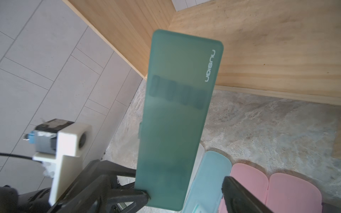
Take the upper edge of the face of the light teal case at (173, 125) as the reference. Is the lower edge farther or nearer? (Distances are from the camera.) Farther
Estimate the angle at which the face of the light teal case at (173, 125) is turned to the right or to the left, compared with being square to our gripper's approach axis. To the left by 4 degrees
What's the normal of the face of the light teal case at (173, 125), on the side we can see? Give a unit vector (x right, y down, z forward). (-0.04, 0.24, -0.97)
